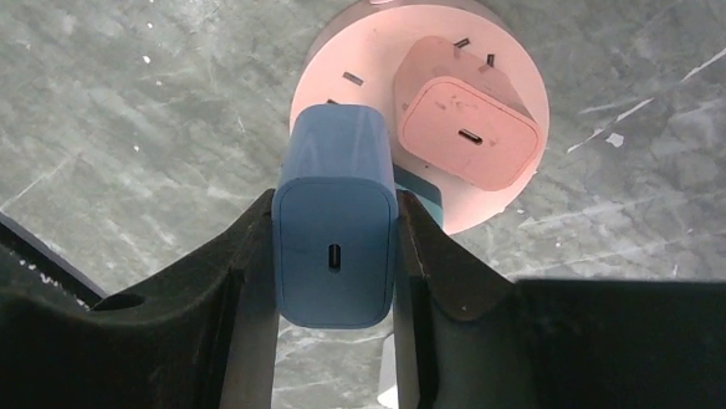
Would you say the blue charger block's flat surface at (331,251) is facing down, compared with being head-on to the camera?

yes

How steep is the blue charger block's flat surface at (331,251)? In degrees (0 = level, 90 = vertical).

5 degrees

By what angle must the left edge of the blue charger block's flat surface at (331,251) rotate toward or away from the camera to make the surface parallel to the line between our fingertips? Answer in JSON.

{"turn": "none", "degrees": 0}

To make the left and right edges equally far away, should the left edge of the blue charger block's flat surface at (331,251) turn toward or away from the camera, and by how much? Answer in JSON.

{"turn": "toward", "degrees": 4}

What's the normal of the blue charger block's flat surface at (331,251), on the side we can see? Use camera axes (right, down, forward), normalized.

(-0.01, 0.48, -0.87)

